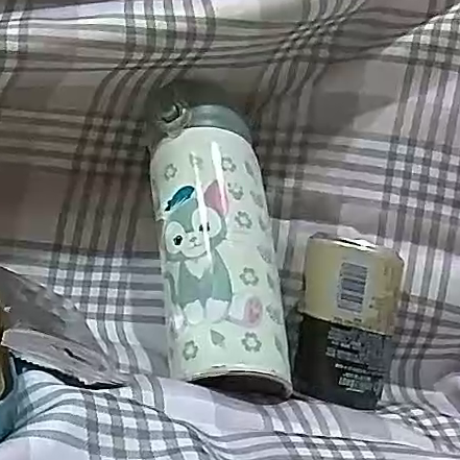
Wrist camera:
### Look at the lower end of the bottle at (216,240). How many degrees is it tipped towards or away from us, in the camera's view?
31 deg towards

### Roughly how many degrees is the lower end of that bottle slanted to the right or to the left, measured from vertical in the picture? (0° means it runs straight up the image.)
8 deg right

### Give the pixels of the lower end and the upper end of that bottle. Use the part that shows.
(235,401) and (187,82)

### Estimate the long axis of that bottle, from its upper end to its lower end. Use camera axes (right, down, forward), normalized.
(0.10, 0.86, -0.51)

